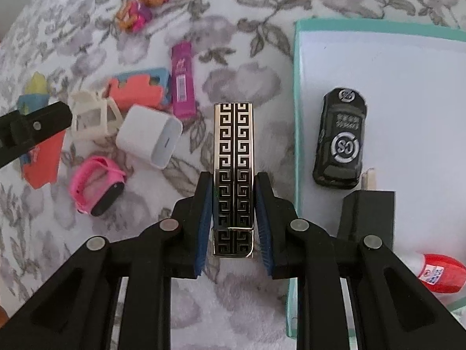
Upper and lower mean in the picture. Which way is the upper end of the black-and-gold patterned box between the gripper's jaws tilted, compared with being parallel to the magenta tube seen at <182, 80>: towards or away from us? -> towards us
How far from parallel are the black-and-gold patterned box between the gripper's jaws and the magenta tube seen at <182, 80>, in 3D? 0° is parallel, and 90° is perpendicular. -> 13 degrees
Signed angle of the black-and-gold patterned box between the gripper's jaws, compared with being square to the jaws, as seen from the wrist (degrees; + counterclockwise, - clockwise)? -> 0
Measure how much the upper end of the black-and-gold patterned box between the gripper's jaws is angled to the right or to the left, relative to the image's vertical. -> 0 degrees
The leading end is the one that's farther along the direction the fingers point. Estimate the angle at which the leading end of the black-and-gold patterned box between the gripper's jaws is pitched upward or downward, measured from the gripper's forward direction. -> upward by 59 degrees
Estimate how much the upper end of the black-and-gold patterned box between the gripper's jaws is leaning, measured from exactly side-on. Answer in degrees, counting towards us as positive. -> -1
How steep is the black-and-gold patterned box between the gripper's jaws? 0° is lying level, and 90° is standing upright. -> 7 degrees
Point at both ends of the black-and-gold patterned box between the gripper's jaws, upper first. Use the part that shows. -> <234, 102> and <233, 258>
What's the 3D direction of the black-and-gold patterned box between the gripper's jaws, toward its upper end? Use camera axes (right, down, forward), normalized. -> [0.00, -1.00, 0.04]
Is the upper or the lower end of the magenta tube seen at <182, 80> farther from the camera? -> the upper end
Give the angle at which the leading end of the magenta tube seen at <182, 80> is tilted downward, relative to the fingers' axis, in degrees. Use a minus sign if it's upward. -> -49
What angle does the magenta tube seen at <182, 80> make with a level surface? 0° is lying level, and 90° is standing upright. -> 0 degrees
